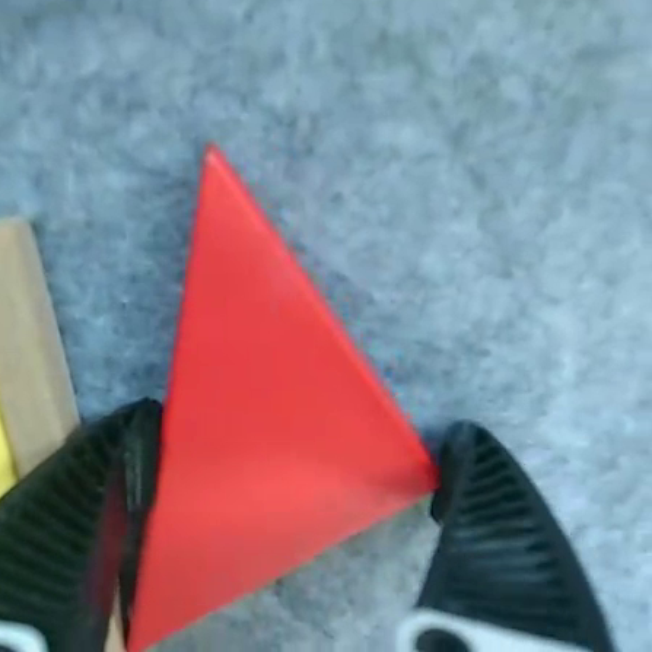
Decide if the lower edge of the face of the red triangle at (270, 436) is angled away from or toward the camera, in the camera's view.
away
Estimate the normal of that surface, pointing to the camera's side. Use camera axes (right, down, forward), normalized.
(0.14, 0.31, -0.94)
